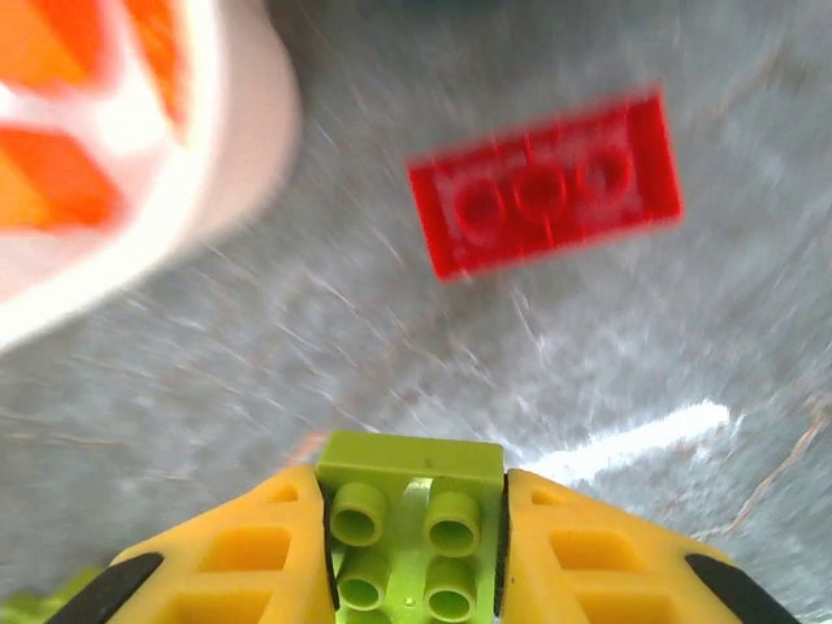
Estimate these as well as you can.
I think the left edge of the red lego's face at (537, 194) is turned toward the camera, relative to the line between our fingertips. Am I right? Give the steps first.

Normal (right, down, forward): x=-0.20, y=0.23, z=-0.95
Line between the fingertips: x=1.00, y=0.00, z=-0.01
Result: Nope.

